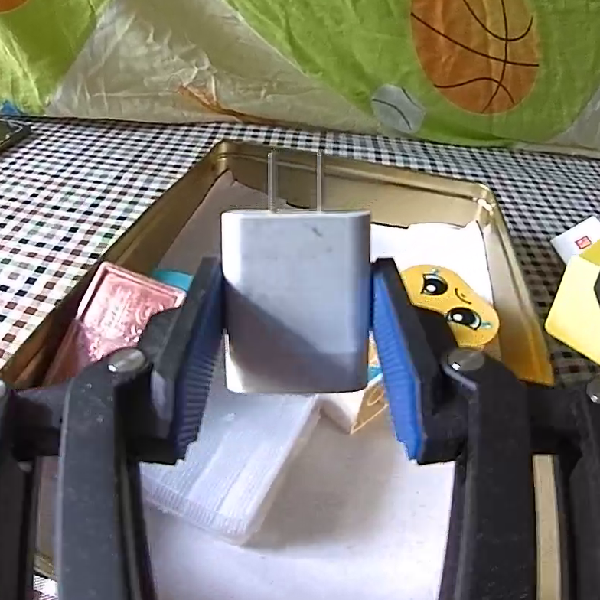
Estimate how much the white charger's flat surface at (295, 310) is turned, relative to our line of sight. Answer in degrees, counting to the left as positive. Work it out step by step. Normal (right, down, forward): (-0.03, 0.27, -0.96)
Result: 2
